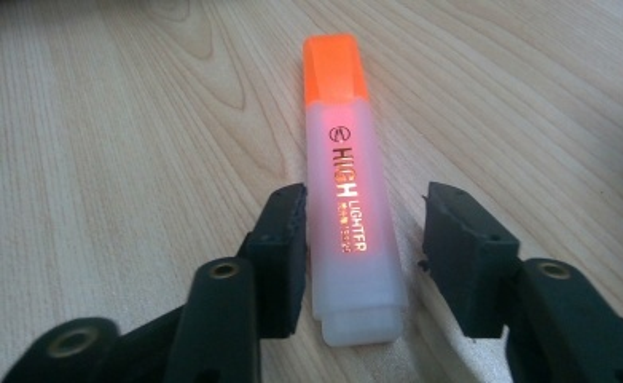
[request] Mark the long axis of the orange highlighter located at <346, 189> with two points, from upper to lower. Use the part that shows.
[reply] <326, 35> and <366, 343>
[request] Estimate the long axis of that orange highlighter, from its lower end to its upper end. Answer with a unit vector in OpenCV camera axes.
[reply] [-0.06, -0.86, 0.51]
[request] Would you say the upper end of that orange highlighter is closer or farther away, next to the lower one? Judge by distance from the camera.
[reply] farther away
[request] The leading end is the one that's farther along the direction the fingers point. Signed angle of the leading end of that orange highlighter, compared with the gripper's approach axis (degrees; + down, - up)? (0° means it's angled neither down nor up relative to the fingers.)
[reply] -41
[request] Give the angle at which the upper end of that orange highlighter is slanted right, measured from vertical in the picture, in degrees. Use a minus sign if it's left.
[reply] -7
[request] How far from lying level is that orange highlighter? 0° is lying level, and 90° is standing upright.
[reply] 1 degree
